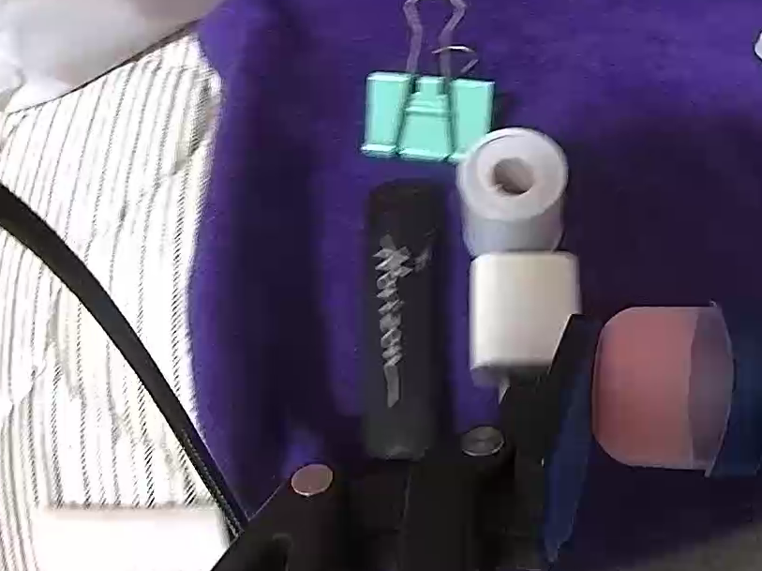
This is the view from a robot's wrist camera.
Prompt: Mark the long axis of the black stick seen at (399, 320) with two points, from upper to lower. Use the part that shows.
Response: (406, 179) and (403, 460)

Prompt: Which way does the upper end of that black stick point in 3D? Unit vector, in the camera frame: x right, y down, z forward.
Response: [0.06, -0.93, 0.36]

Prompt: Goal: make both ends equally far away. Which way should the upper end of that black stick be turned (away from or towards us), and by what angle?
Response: Turn it towards us by 19 deg

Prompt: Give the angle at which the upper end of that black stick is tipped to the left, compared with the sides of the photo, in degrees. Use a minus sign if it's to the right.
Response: -1

